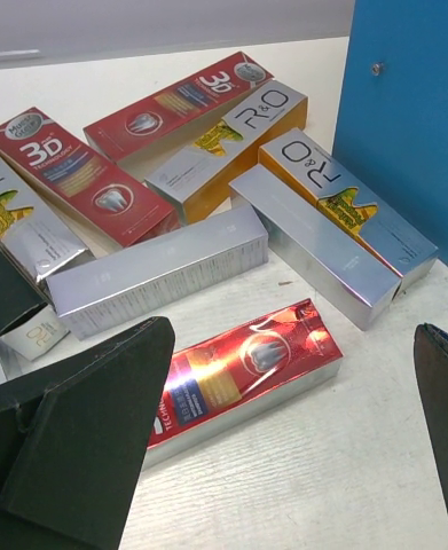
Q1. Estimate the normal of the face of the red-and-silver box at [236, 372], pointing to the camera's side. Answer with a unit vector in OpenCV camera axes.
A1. x=-0.09, y=-0.51, z=-0.86

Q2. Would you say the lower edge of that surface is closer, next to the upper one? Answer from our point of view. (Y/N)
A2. Y

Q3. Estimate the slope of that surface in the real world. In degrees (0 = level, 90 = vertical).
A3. 1 degree

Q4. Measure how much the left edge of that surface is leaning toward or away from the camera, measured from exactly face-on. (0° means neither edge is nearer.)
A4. 4 degrees away from the camera

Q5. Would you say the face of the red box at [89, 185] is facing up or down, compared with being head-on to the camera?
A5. Up

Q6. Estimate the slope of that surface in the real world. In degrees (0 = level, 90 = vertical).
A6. 1 degree

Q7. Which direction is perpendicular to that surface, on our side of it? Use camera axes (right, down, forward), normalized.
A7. x=-0.11, y=-0.53, z=-0.84

